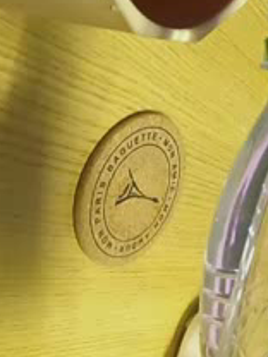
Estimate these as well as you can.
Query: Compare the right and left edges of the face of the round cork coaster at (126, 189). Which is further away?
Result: the right edge
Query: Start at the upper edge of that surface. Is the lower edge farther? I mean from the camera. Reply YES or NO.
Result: YES
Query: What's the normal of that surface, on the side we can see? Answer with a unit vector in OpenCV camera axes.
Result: x=0.77, y=0.18, z=-0.61
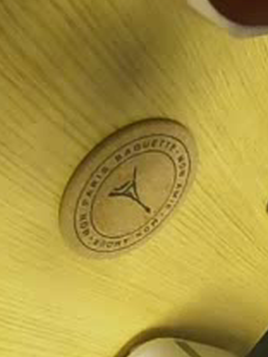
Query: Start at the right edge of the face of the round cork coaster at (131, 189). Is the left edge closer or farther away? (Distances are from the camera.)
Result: closer
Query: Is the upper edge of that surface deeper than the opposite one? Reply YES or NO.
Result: NO
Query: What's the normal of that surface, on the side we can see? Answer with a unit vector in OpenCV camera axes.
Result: x=0.63, y=0.41, z=-0.66
